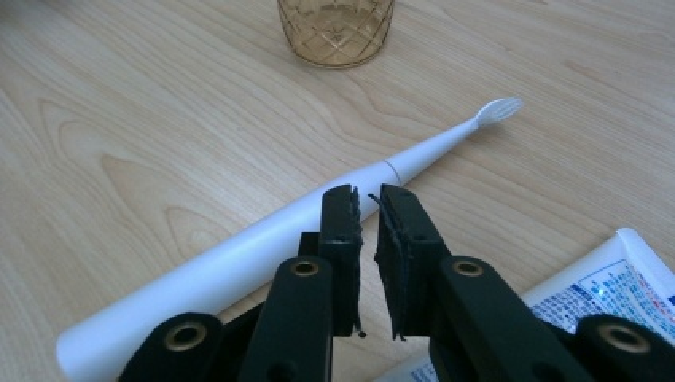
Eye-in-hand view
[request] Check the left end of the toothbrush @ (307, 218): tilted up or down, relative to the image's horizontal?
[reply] Down.
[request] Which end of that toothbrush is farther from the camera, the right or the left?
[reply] Right.
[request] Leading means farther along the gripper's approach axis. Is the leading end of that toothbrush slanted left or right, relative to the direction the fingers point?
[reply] Right.
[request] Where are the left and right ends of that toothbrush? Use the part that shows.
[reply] (56, 362) and (518, 97)
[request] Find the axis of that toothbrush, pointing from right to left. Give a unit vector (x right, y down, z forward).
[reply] x=-0.84, y=0.47, z=-0.27
